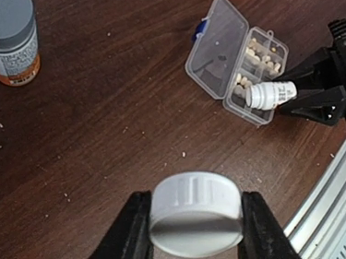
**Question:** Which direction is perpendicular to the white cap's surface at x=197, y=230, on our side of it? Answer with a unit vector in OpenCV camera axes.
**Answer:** x=-0.04, y=0.61, z=-0.79

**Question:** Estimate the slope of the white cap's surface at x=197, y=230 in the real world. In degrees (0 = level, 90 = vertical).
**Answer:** 54°

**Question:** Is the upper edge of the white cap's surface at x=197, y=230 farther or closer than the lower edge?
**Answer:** closer

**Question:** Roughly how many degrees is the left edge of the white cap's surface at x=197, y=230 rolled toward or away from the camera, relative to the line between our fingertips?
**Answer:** toward by 2°

